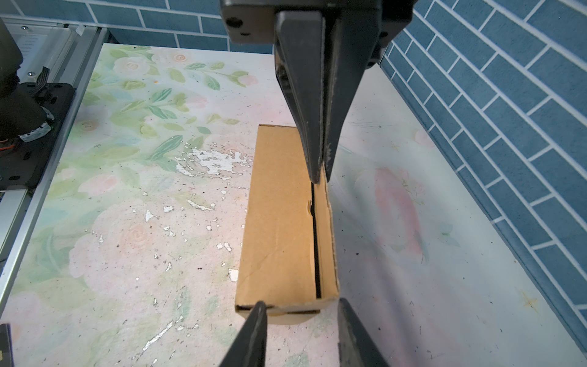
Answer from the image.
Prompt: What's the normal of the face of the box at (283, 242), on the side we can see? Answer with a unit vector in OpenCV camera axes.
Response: [0.05, -0.56, -0.82]

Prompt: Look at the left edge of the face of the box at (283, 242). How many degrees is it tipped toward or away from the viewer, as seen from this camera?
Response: Toward the viewer by 1°

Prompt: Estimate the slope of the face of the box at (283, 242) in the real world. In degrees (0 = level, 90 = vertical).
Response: 7°

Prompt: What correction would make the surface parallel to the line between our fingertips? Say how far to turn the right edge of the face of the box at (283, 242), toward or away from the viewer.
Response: Turn it toward the viewer by 4°

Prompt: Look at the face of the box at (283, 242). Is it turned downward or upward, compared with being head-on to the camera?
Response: Upward

